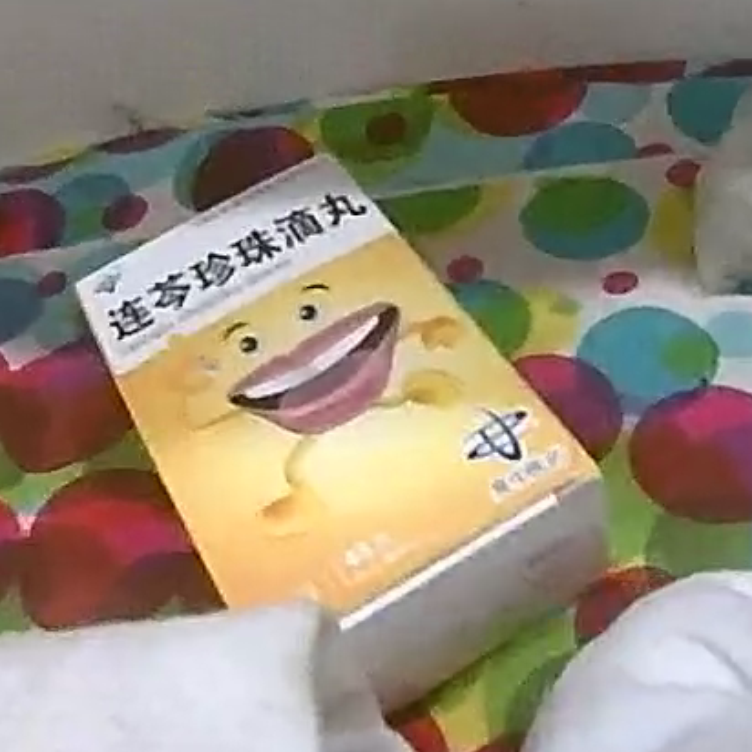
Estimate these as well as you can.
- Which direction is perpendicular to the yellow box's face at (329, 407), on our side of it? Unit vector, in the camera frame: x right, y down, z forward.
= (-0.19, -0.64, -0.74)
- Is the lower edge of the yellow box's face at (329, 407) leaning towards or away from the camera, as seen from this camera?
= Towards the camera.
